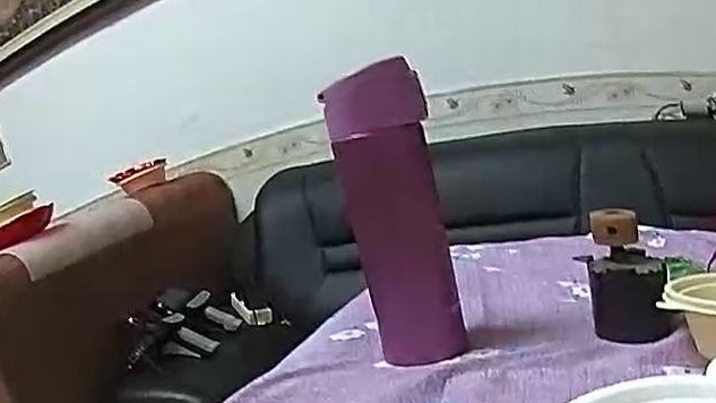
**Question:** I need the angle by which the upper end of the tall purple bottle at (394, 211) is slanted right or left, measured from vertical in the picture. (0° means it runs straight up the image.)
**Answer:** Left by 12 degrees

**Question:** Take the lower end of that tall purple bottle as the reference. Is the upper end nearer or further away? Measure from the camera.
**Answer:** Nearer

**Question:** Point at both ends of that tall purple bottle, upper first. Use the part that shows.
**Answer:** (361, 63) and (424, 364)

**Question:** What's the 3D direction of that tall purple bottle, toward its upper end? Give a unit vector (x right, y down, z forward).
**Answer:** (-0.21, -0.97, -0.12)

